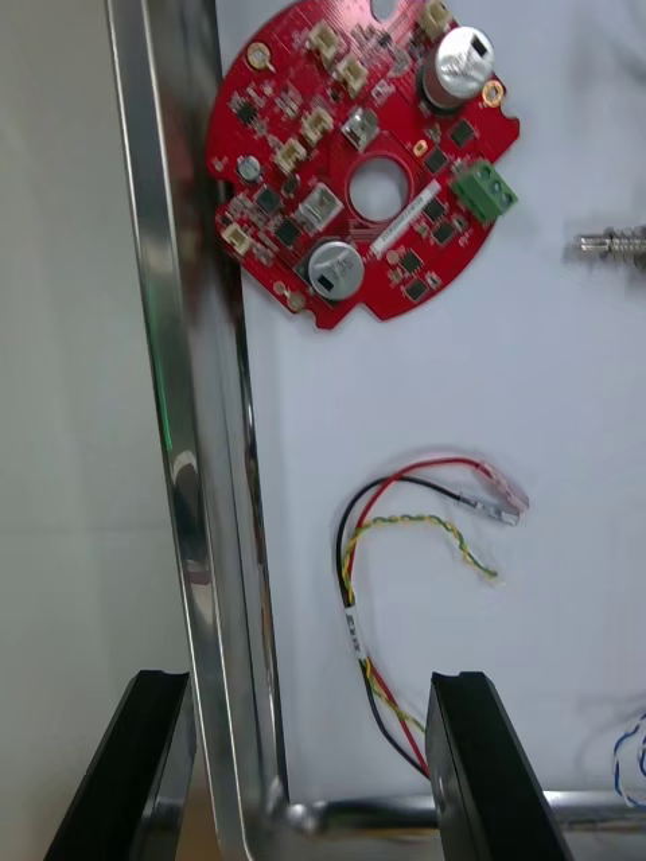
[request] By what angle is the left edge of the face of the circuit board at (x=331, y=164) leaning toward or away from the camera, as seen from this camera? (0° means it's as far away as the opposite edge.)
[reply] 6° toward
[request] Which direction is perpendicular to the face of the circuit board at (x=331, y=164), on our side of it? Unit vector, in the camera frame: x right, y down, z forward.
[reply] [0.09, 0.33, -0.94]
